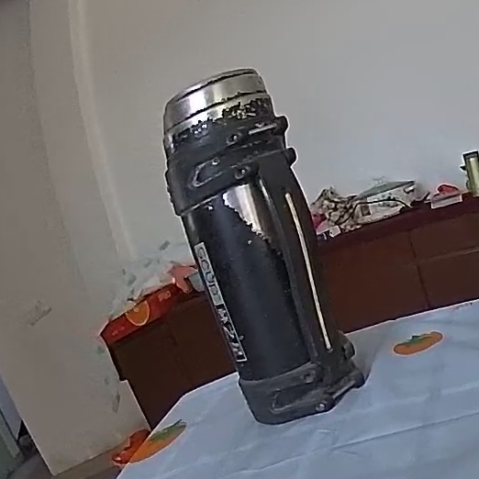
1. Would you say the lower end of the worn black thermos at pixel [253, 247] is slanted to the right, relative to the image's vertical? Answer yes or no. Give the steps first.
Ends: lower [310, 418]; upper [217, 74]
Result: yes
